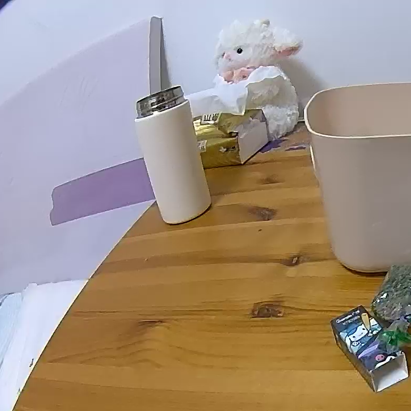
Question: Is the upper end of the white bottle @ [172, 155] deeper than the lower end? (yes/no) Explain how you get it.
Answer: Ends: upper [163, 90]; lower [186, 220]
Axis, lower to upper (right, down, forward): [-0.22, -0.89, -0.39]
Result: no

